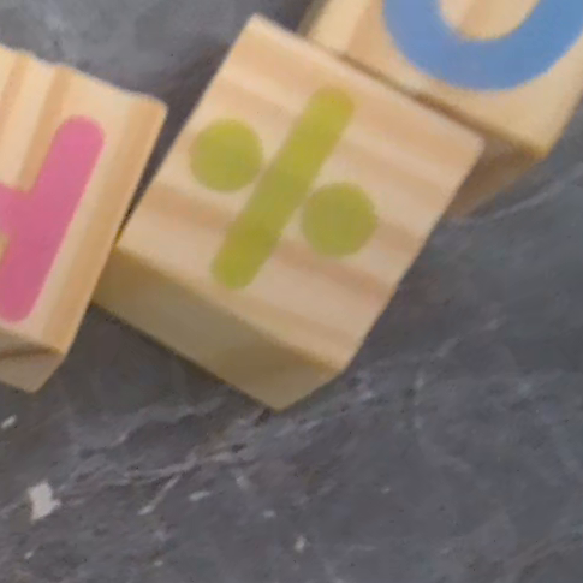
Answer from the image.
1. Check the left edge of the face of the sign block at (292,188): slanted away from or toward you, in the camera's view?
Toward
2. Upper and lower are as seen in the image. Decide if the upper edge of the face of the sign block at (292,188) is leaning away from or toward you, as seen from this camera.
Away
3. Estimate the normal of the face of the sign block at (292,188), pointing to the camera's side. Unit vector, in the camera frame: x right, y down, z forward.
x=0.44, y=-0.39, z=-0.81
